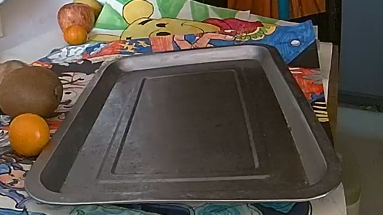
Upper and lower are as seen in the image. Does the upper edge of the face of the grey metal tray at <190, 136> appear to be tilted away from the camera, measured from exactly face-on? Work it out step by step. Normal (right, down, forward): [-0.07, -0.91, -0.40]
Result: Yes
